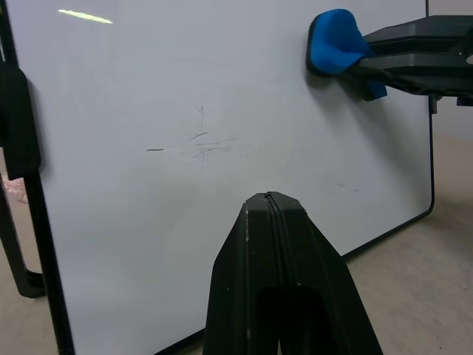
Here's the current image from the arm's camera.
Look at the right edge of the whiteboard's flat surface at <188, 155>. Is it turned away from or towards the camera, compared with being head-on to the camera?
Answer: Away
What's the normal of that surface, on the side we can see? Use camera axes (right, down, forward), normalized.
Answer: (0.51, 0.02, -0.86)
